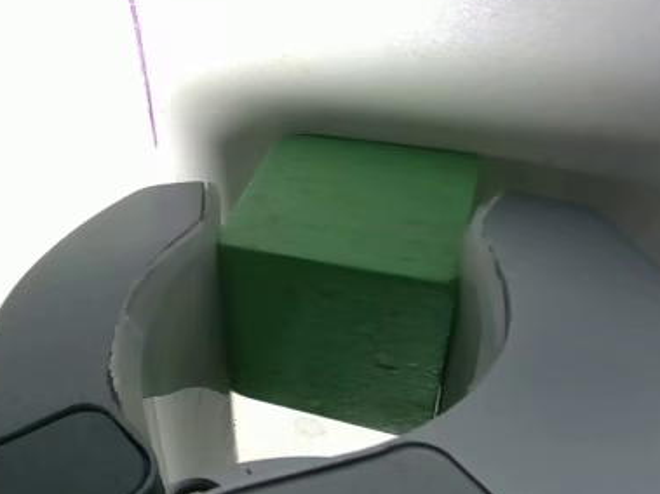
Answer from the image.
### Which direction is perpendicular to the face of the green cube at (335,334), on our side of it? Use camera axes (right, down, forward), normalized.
x=-0.20, y=0.51, z=-0.84

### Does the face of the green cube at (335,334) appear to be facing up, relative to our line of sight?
No

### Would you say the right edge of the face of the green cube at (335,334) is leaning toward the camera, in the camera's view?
Yes

